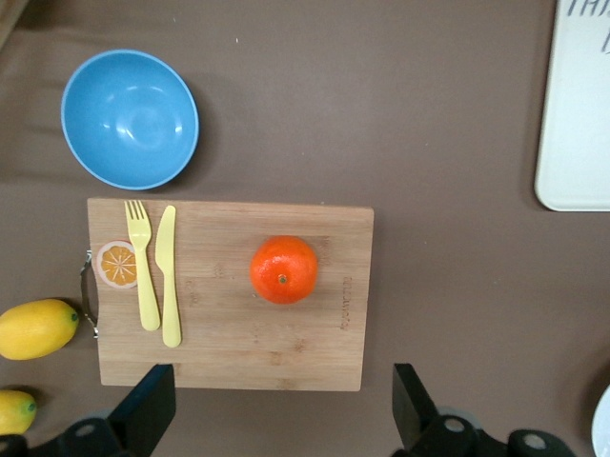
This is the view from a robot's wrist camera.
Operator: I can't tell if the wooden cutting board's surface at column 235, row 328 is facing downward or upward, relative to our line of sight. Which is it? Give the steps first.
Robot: Normal (right, down, forward): x=0.02, y=0.18, z=-0.98
Result: Down.
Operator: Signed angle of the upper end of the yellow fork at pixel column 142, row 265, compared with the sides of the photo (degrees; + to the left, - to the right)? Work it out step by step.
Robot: Ends: upper column 136, row 200; lower column 150, row 331
Result: 6
